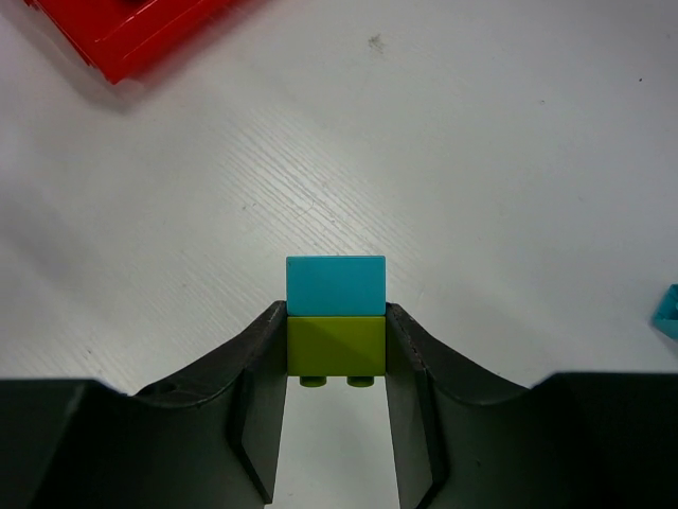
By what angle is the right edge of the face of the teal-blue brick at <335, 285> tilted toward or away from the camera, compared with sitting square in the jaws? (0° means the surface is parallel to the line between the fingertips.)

1° away

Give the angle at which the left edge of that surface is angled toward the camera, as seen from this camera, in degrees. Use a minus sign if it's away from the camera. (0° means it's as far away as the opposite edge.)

0

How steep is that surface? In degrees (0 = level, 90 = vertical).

13°

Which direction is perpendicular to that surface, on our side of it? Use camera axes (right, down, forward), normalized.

x=0.00, y=-0.08, z=-1.00

